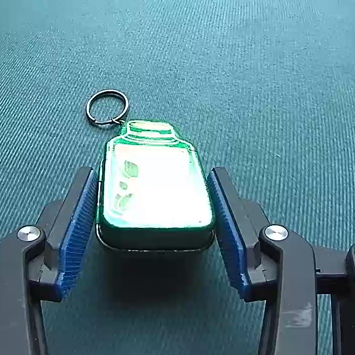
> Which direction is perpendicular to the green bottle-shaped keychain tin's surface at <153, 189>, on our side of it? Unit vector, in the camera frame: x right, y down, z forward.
x=0.05, y=-0.46, z=-0.89
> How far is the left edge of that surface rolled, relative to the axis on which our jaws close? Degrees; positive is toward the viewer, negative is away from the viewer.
-1
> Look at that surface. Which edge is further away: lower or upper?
the upper edge
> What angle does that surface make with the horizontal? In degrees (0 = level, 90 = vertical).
4°
